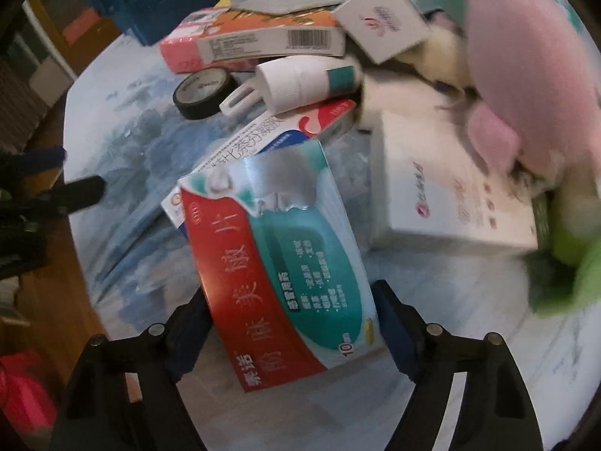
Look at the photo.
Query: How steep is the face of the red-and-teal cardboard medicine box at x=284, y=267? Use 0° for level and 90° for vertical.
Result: 10 deg.
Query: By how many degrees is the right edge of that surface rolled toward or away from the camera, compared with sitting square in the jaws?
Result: 3 deg away.
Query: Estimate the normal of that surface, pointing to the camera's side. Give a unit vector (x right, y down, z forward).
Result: (0.08, -0.18, -0.98)
